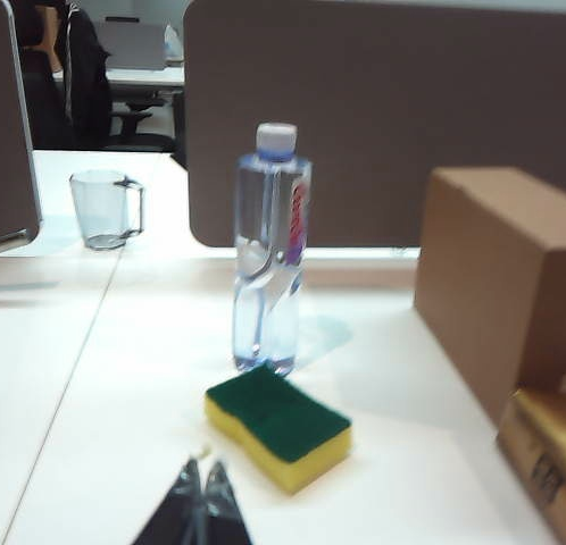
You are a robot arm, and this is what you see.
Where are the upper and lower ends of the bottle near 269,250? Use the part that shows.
275,123 and 263,373
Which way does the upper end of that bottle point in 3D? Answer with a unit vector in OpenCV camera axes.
(0.05, -0.91, -0.41)
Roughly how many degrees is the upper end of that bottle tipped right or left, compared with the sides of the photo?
3° right
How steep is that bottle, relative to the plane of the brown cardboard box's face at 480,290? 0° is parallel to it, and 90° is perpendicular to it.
2°
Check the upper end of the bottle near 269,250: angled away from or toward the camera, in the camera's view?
toward the camera
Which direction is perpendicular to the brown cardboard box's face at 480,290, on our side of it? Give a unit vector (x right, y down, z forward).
(-1.00, 0.02, -0.08)
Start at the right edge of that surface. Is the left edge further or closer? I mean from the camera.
further
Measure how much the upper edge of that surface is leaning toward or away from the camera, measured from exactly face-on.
4° toward the camera
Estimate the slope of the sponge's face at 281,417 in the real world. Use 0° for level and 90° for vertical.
0°
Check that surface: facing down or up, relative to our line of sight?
up
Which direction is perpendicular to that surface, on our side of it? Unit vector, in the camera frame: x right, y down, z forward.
(0.05, -0.91, -0.41)
